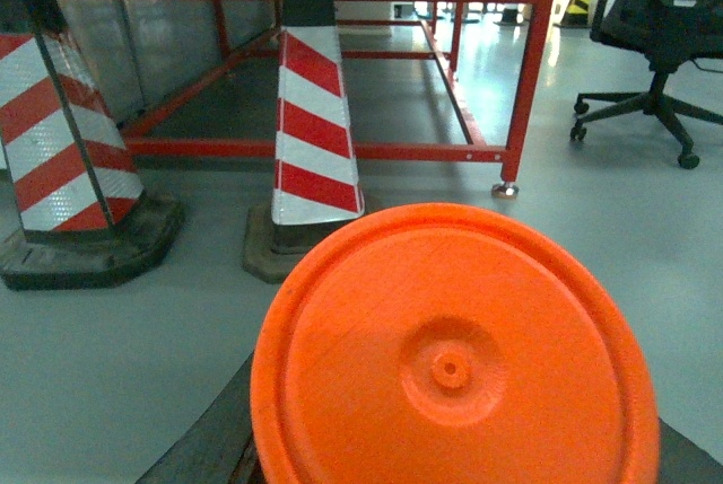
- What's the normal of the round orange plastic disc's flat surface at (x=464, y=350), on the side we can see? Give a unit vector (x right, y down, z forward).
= [-0.06, -0.03, -1.00]
